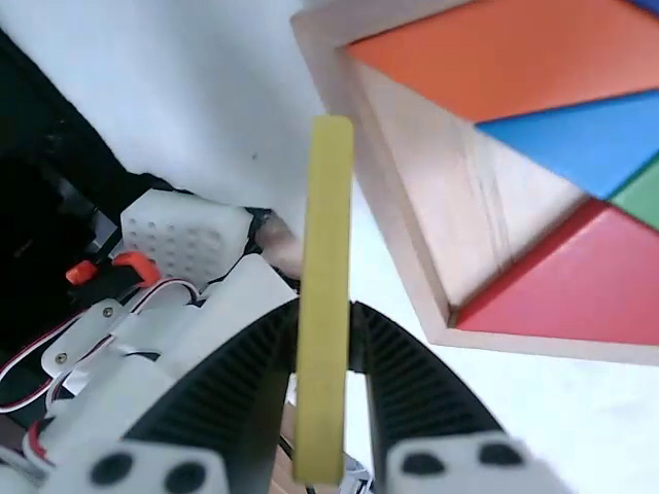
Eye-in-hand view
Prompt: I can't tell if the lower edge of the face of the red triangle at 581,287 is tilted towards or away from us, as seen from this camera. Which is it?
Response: away from us

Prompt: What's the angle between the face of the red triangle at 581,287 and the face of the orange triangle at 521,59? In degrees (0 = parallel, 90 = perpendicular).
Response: 3°

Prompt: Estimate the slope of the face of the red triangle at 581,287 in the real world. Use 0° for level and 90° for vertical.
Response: 3°

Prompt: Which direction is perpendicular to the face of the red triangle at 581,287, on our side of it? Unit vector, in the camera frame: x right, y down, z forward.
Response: (-0.37, 0.62, -0.69)

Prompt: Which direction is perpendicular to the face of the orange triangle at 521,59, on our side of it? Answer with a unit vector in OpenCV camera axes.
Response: (-0.41, 0.62, -0.67)

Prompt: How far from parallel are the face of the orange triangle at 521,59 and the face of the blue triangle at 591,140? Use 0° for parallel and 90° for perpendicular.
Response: 2°

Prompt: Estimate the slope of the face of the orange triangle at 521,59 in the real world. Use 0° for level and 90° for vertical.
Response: 0°

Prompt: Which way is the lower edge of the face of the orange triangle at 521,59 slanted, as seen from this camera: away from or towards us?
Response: away from us

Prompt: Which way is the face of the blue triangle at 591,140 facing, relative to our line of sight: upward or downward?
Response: downward

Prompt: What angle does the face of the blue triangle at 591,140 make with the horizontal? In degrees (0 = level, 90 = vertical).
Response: 2°

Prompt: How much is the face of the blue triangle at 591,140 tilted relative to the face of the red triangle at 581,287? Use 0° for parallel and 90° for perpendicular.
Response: 2°

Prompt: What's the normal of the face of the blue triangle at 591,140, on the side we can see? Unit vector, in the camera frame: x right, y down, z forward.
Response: (-0.40, 0.60, -0.69)

